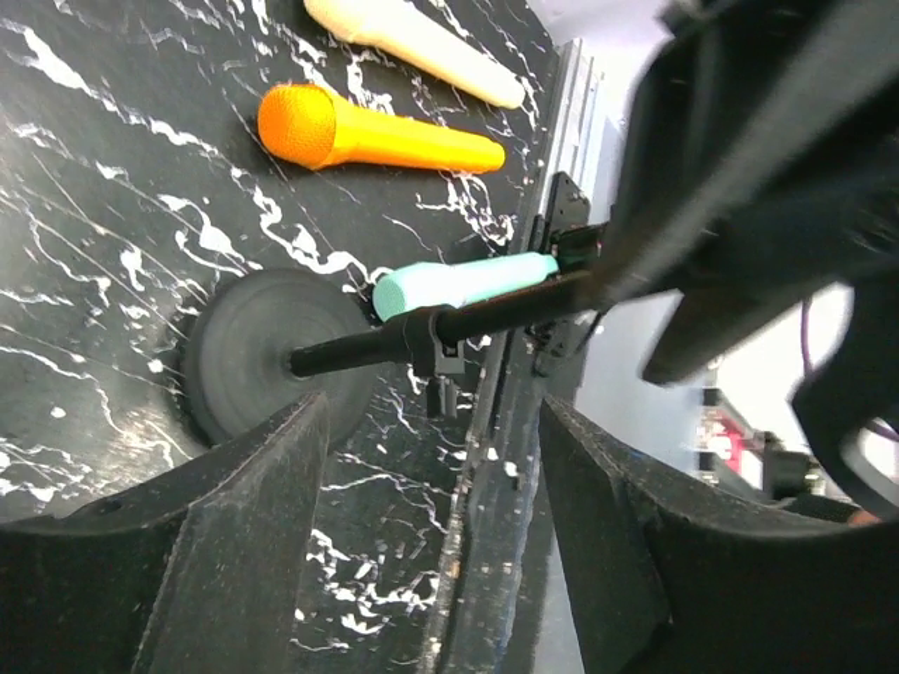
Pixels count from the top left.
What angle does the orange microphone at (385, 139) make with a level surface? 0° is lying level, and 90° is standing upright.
6 degrees
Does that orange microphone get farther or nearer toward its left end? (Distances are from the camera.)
Nearer
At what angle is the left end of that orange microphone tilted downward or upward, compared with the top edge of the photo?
Up by 9 degrees
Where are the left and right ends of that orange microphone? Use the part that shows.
(258, 119) and (504, 159)
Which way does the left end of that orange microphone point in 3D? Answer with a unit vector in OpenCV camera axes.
x=-0.58, y=0.17, z=-0.80
